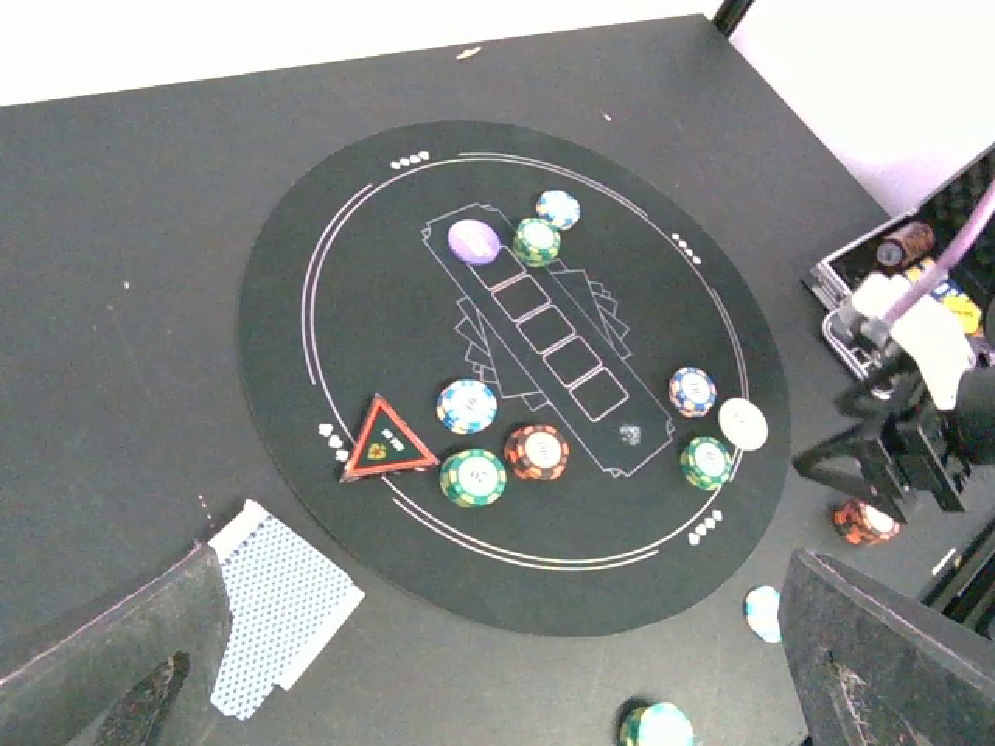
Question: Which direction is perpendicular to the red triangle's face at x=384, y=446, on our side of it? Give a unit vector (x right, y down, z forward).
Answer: (0.28, -0.46, -0.84)

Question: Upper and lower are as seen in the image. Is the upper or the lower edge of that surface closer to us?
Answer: lower

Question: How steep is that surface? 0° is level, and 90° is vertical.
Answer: 1 degree

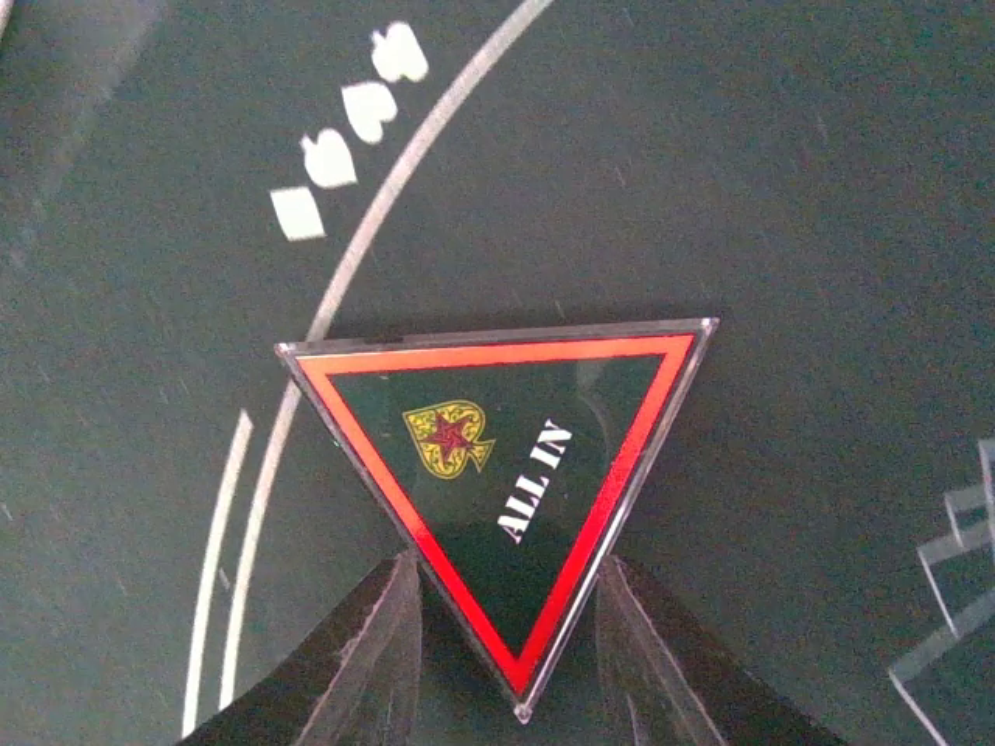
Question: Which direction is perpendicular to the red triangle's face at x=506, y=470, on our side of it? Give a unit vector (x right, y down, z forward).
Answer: (0.03, -0.02, -1.00)

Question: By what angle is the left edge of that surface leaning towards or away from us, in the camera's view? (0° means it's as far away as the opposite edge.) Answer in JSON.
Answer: {"direction": "towards", "degrees": 2}

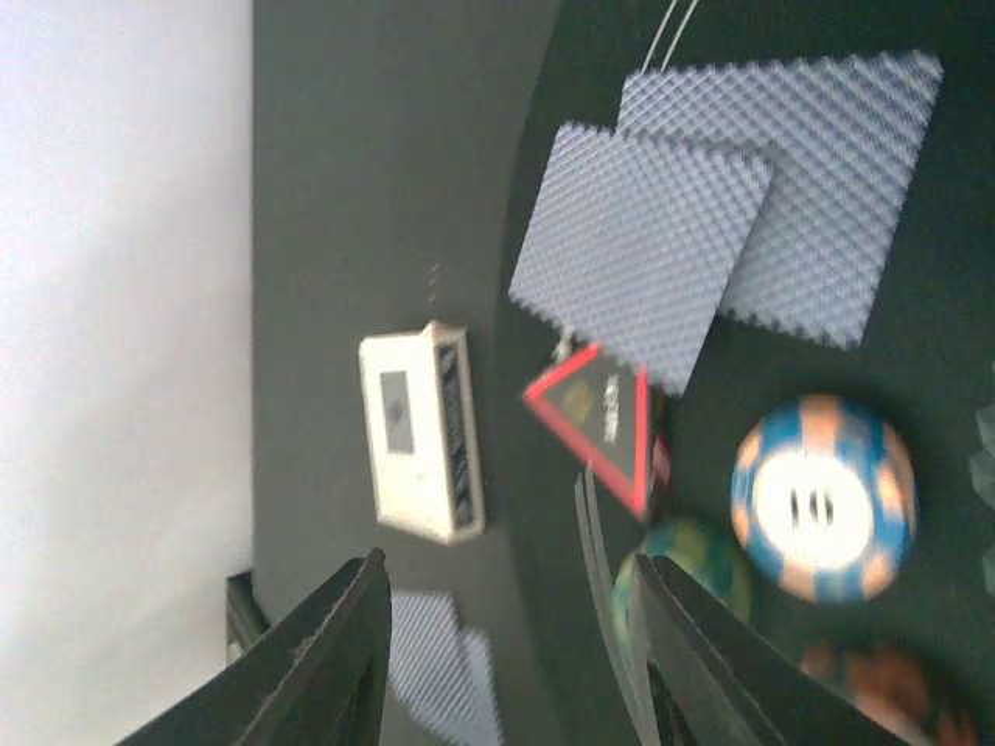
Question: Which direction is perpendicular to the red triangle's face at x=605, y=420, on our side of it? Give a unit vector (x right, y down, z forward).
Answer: (-0.77, 0.09, -0.63)

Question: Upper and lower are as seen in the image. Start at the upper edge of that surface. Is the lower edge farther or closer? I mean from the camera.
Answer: farther

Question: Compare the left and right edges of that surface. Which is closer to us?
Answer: right

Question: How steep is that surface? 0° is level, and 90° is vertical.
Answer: 1 degree

